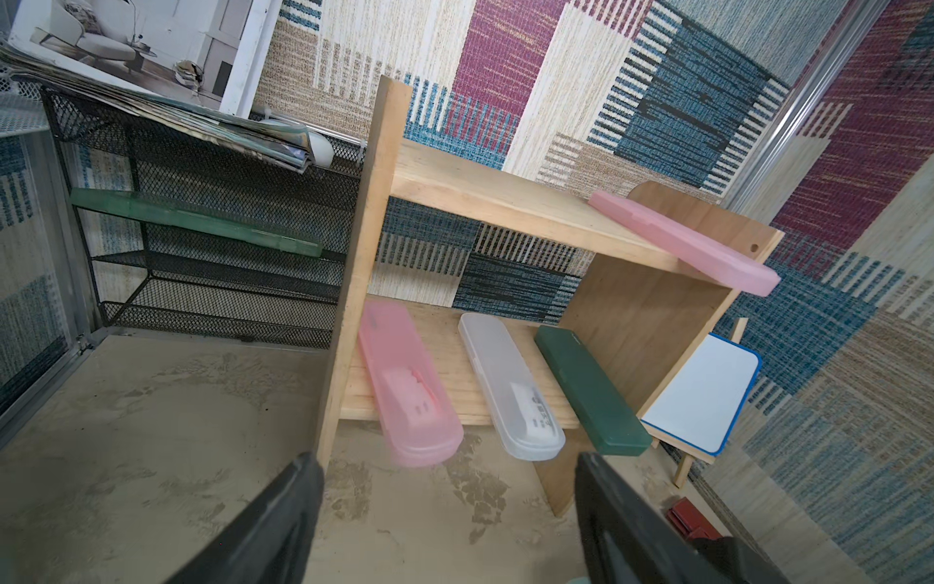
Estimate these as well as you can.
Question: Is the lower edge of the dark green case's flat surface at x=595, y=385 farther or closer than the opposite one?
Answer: Closer

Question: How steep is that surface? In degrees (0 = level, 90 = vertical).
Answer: 7 degrees

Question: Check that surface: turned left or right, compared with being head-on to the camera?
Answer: Right

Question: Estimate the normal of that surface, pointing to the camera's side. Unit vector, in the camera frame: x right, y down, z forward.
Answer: [0.21, -0.84, -0.50]

